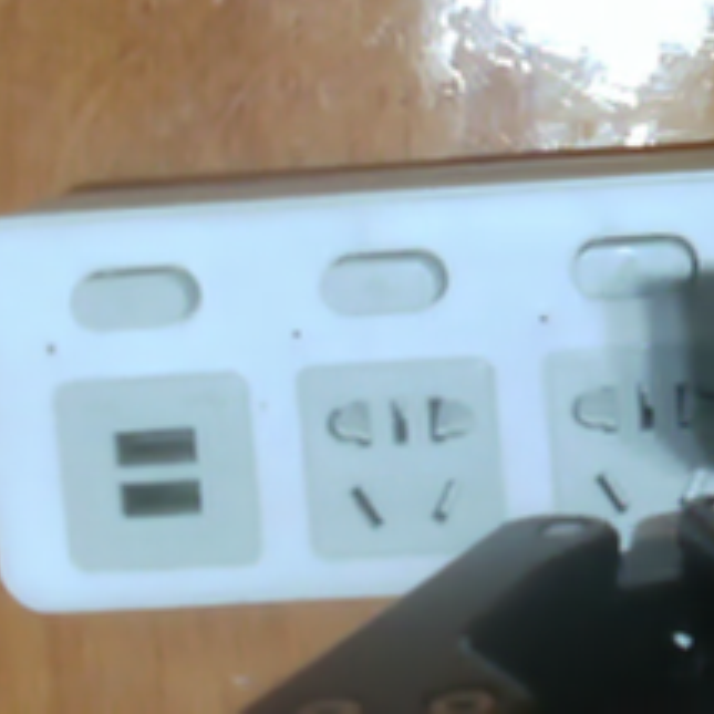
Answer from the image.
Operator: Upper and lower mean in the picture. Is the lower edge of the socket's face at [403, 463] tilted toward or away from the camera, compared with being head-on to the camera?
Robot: Away
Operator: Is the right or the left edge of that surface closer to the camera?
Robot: Right
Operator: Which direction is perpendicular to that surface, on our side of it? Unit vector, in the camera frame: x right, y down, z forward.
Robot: x=-0.27, y=0.27, z=-0.92
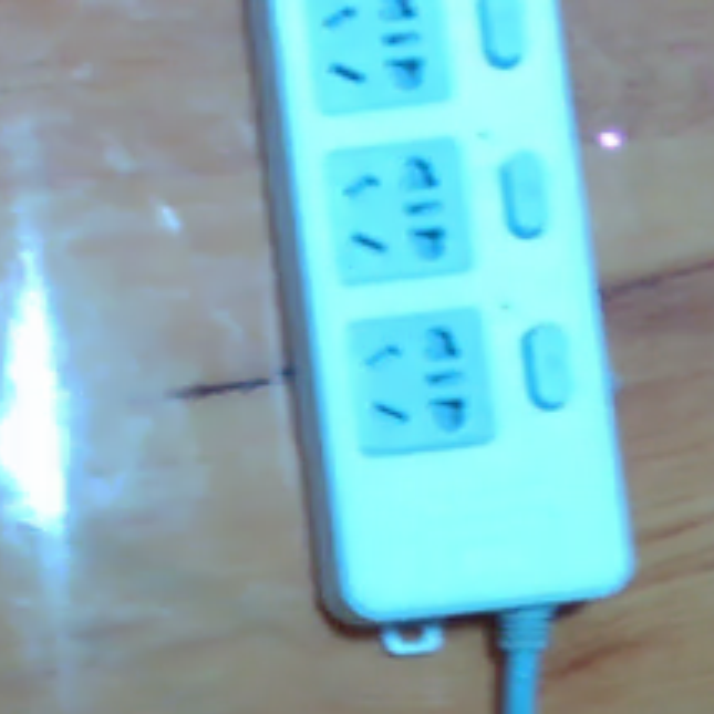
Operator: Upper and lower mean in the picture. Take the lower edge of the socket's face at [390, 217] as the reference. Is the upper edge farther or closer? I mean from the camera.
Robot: Farther
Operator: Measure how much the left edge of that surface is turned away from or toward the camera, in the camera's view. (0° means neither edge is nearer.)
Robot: 12 degrees toward
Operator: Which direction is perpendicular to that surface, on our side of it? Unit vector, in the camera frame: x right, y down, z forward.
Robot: x=0.19, y=-0.17, z=-0.97
